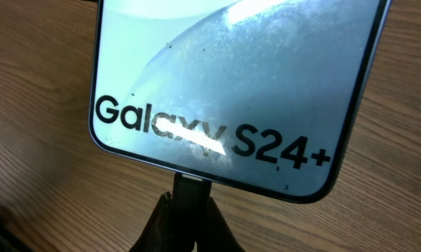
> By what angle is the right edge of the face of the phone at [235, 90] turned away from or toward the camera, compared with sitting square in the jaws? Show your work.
Normal (right, down, forward): [-0.12, 0.17, -0.98]
Line between the fingertips: [1.00, 0.01, 0.06]
Result: 10° toward
